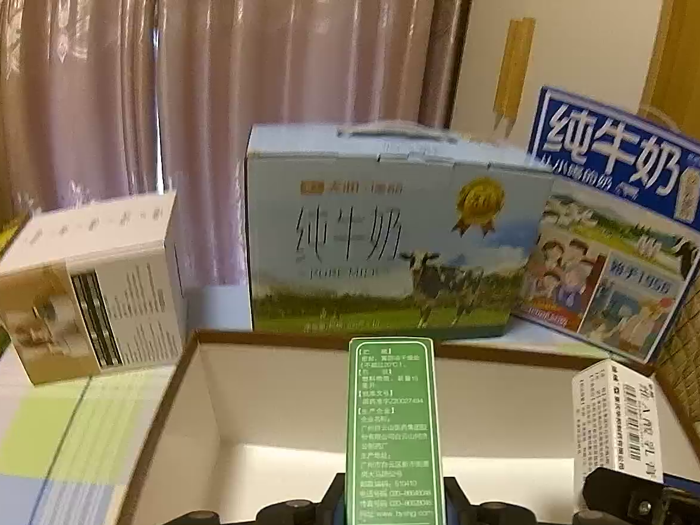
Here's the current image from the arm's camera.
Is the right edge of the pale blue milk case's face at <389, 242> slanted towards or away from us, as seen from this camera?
away from us
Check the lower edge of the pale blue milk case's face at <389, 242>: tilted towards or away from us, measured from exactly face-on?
away from us
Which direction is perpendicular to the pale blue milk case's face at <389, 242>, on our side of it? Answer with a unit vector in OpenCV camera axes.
[0.17, 0.48, -0.86]
